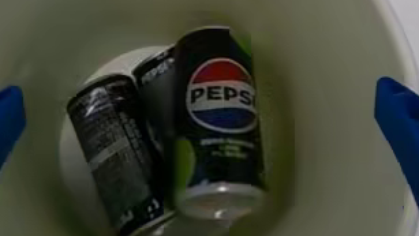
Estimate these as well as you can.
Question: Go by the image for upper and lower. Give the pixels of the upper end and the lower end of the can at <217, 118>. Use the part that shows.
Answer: <214, 26> and <220, 220>

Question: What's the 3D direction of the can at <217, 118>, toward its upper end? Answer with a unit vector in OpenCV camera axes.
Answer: (-0.02, -0.95, 0.30)

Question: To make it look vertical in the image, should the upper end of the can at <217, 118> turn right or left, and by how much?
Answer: turn it 2° right

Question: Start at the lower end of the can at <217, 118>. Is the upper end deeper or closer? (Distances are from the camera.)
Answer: deeper

